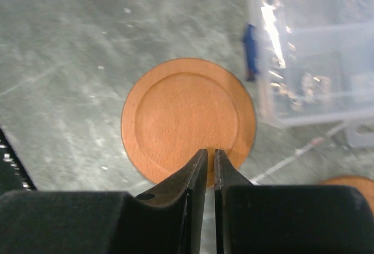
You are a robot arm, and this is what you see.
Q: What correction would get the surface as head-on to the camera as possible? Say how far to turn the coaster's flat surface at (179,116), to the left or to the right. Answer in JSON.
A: {"turn": "right", "degrees": 5}
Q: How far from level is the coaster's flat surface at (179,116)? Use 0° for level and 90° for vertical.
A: 4°
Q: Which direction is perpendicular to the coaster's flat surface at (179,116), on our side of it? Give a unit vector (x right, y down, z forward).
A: [-0.06, 0.02, -1.00]
